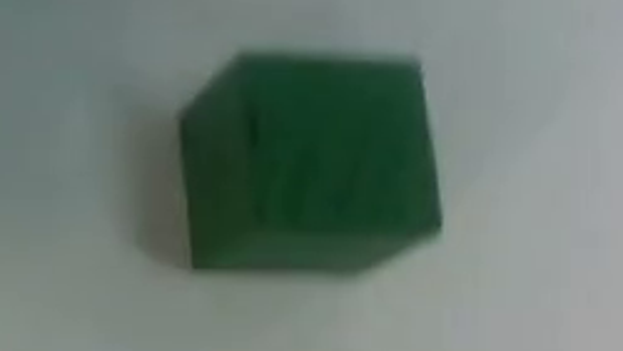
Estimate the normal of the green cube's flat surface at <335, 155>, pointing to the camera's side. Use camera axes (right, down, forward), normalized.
x=0.38, y=-0.32, z=-0.87

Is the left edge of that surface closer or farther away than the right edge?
closer

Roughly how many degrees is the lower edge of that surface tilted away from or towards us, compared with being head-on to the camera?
21° towards us

